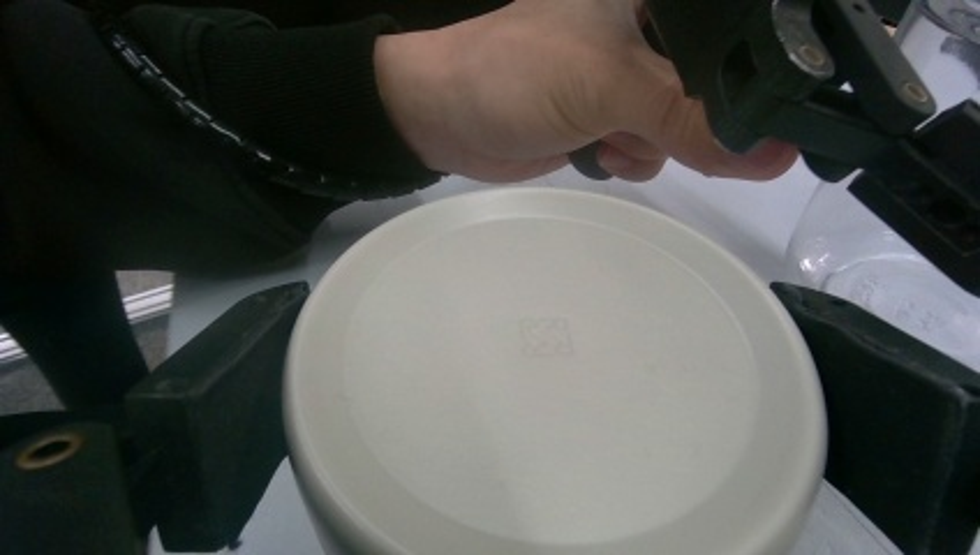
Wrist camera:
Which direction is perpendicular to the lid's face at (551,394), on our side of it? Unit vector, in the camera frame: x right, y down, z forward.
(0.02, -0.67, -0.74)
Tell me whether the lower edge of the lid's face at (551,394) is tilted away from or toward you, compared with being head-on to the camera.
toward me
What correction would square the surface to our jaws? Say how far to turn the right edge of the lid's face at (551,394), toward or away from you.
0 deg
